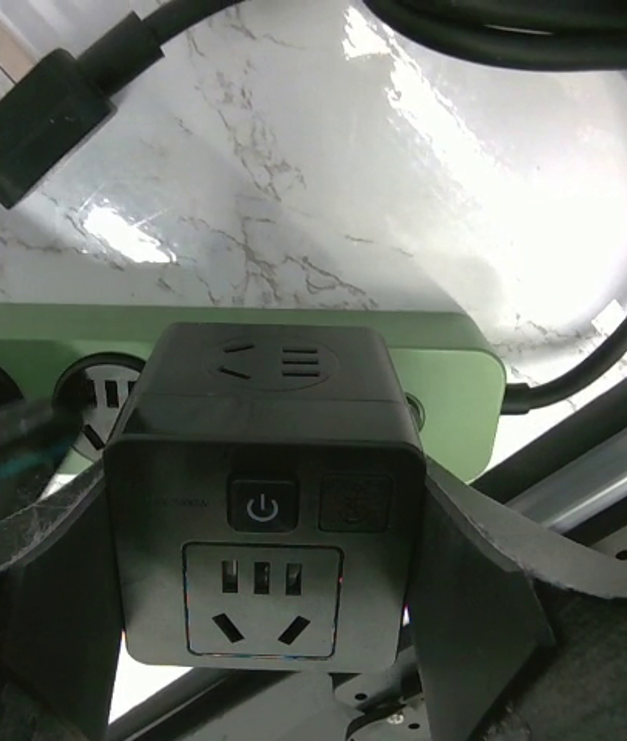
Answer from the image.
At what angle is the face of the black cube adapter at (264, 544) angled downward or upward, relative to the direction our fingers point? Upward by 26°.
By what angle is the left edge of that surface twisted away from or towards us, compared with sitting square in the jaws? Away from us by 1°.
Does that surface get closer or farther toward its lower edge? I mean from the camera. Farther.
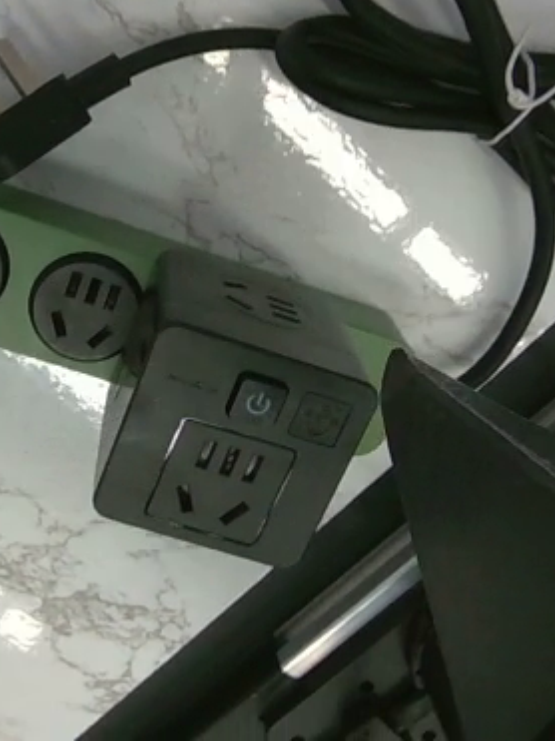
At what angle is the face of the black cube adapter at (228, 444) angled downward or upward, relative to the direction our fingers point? Upward by 32°.
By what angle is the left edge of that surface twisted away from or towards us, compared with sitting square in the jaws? 0°.
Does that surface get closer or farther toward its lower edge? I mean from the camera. Farther.
